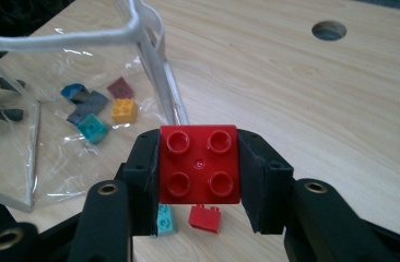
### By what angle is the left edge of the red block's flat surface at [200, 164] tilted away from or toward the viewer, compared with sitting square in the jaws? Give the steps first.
Normal (right, down, forward): x=0.00, y=-0.17, z=-0.99
Line between the fingertips: x=0.99, y=0.01, z=0.10
Result: Away by 6°

